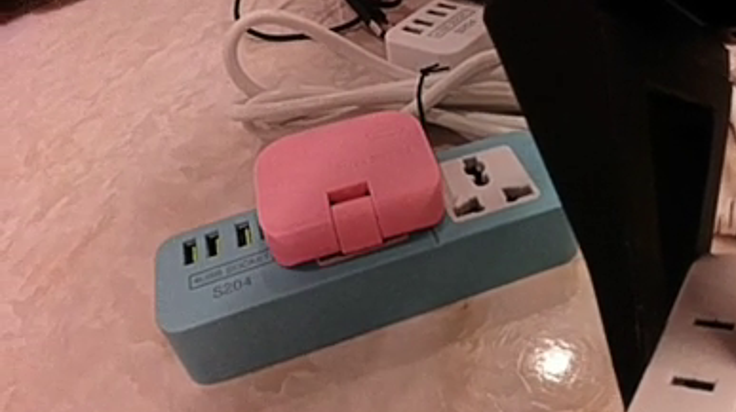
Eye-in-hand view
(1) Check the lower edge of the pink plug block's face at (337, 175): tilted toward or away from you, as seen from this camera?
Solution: toward
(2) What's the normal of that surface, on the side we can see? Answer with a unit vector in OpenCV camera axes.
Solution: x=-0.18, y=-0.70, z=-0.69
